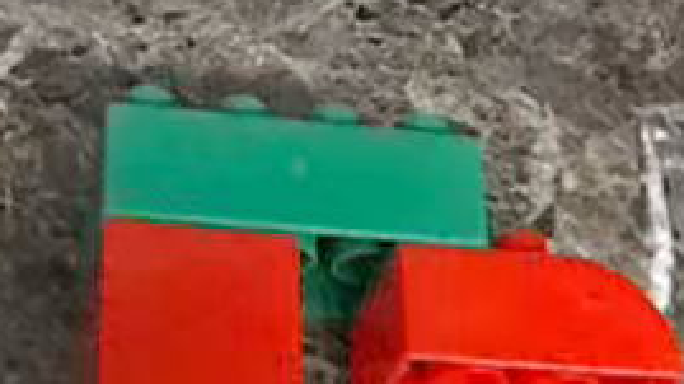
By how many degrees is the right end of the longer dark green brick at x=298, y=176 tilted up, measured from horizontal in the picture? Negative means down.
-7
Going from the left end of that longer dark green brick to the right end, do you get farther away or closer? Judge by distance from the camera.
Farther away.
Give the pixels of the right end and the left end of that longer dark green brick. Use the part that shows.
x=494, y=198 and x=102, y=154
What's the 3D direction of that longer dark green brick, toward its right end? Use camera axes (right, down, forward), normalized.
x=0.97, y=0.10, z=0.24
